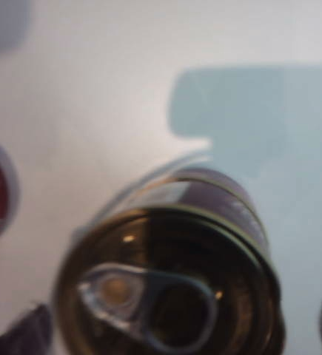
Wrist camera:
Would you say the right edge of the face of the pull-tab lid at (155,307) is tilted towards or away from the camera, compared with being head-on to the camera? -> Towards.
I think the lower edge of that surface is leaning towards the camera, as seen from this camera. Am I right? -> No.
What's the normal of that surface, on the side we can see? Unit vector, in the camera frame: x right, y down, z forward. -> (-0.21, 0.19, -0.96)
